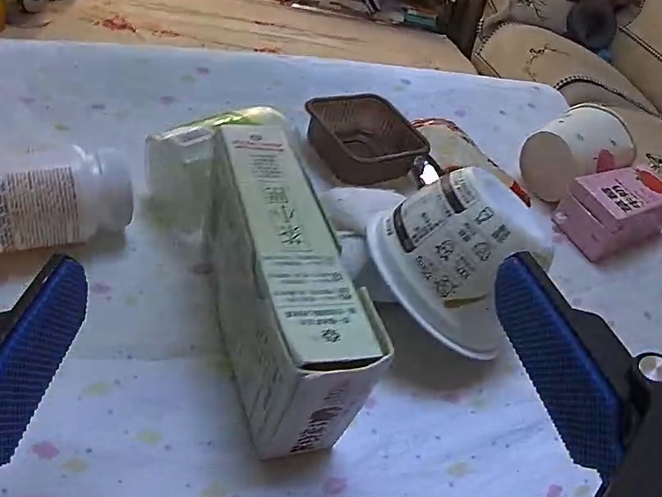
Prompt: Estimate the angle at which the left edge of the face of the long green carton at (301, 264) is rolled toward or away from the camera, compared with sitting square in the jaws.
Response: 9 deg toward the camera.

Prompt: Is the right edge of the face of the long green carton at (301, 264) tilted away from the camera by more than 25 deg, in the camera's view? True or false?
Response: False.

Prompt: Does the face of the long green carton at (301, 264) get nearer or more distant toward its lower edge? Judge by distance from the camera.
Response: Nearer.

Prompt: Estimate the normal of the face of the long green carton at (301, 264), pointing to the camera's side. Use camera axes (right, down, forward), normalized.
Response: (0.23, -0.68, -0.70)

